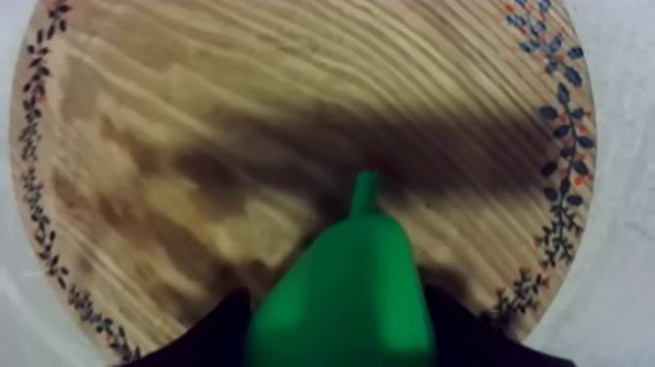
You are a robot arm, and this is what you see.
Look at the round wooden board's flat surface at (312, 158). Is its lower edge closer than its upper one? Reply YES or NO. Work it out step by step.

Normal (right, down, forward): [-0.17, 0.22, -0.96]
Result: NO

